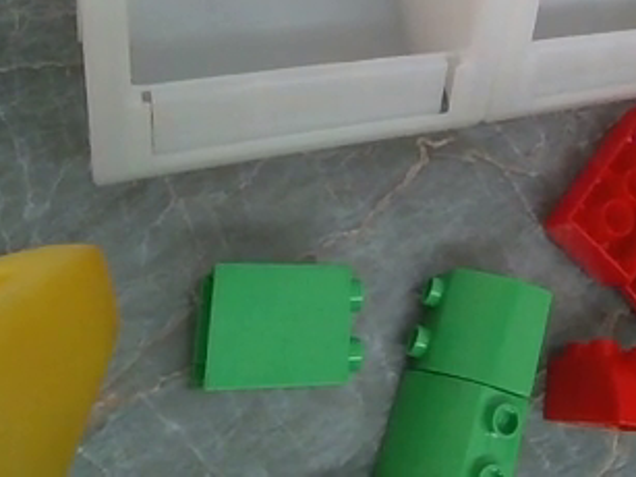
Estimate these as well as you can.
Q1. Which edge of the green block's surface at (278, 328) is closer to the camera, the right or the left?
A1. left

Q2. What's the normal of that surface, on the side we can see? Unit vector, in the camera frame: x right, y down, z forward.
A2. (0.21, -0.11, -0.97)

